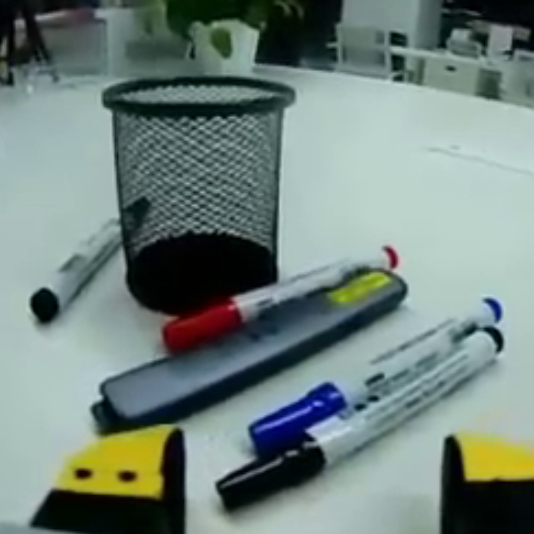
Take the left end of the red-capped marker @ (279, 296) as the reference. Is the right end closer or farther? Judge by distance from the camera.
Farther.
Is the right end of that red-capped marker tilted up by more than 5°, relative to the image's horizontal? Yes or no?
Yes.
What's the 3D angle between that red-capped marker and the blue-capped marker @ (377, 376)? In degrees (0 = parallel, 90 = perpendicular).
2°.
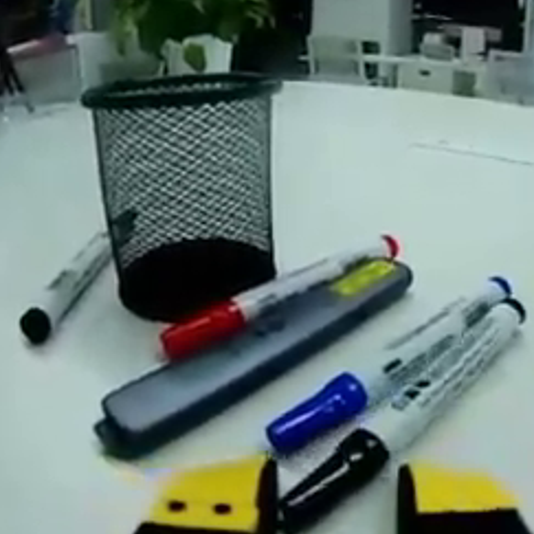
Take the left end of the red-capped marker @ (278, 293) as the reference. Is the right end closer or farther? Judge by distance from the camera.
Farther.
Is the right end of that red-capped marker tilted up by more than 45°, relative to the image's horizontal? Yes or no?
No.
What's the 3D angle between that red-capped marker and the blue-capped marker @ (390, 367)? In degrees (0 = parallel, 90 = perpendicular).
1°.
